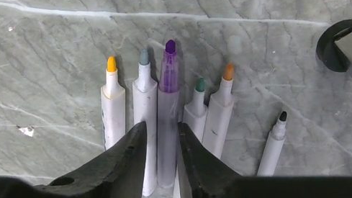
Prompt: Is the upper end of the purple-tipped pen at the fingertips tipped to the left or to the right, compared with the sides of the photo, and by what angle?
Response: to the right by 2 degrees

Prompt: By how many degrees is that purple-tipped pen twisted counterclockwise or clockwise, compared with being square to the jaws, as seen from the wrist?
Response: clockwise by 2 degrees

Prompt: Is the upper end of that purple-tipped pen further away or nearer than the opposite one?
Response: nearer

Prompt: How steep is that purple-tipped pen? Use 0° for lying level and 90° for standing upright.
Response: 1 degree

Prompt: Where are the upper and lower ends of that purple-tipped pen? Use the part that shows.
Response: (171, 39) and (165, 187)

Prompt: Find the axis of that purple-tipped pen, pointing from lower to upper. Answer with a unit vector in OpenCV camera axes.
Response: [0.05, -0.79, -0.61]

